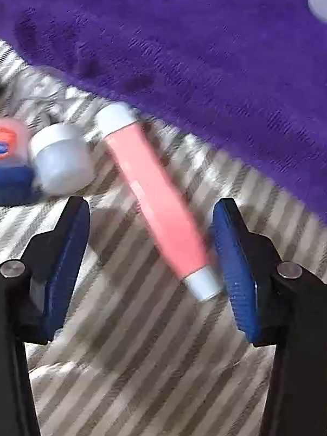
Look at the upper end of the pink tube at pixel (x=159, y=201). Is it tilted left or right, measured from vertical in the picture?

left

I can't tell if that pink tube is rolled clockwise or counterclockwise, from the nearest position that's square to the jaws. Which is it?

counterclockwise

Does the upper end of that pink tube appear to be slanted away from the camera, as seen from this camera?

yes

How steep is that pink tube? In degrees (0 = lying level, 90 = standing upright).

4 deg

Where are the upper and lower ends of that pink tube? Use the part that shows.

(x=108, y=102) and (x=211, y=298)

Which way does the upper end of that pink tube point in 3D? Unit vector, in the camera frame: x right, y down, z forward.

x=-0.45, y=-0.88, z=0.15

